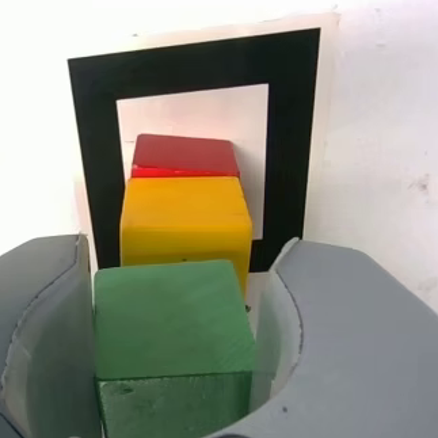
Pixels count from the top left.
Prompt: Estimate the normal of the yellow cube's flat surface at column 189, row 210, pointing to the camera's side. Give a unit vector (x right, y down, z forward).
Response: x=0.06, y=-0.85, z=-0.52

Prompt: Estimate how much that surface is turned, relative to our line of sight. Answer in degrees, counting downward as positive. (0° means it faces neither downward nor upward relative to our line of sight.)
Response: -59

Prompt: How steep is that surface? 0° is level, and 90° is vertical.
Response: 84°

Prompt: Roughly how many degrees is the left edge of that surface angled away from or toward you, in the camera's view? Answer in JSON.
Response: {"direction": "toward", "degrees": 3}

